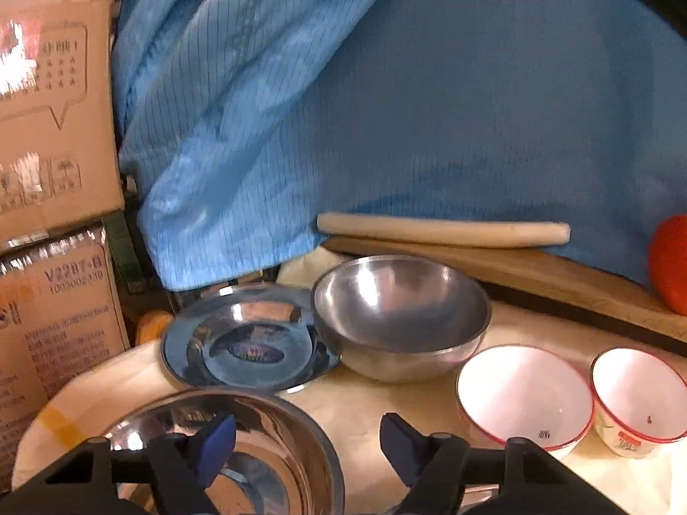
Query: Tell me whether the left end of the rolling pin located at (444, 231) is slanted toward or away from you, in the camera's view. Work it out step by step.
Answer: Ends: left (317, 228); right (569, 243)
Axis, right to left (right, down, forward): (-0.91, -0.03, 0.42)
Result: away
